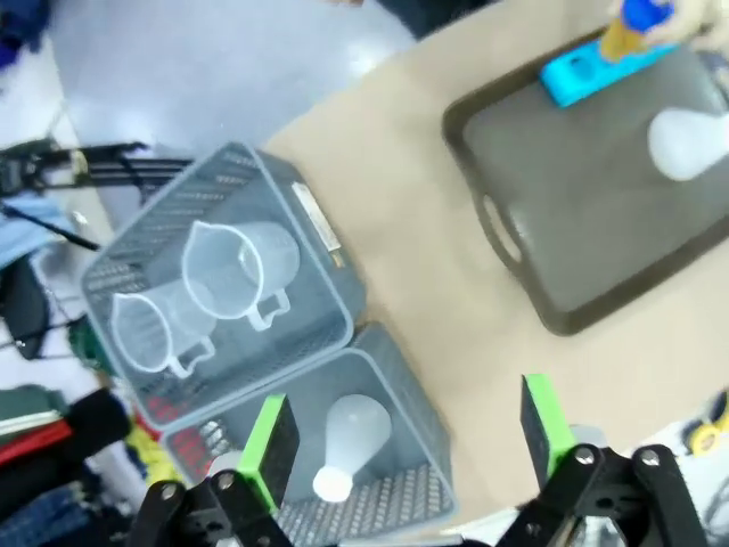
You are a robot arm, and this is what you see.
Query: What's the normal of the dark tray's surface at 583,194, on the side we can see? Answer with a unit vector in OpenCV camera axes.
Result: x=-0.21, y=0.18, z=-0.96
